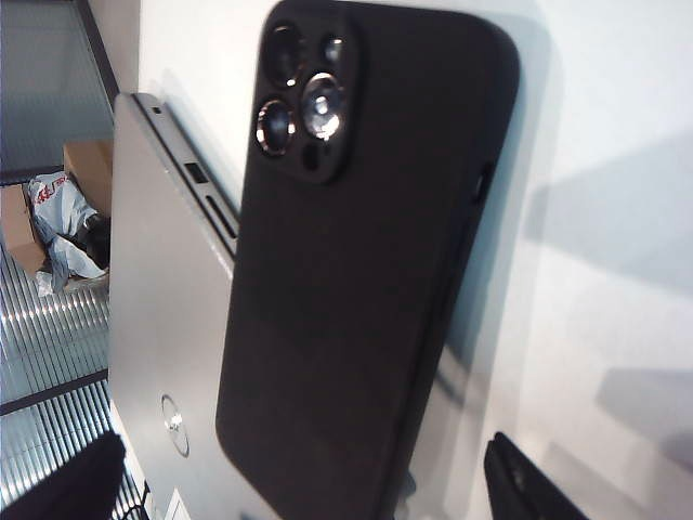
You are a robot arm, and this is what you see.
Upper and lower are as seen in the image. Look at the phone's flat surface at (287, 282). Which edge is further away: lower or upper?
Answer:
lower
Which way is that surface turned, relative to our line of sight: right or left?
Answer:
left
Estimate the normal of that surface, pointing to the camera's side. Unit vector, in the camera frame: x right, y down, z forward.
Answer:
(-0.68, 0.14, -0.71)
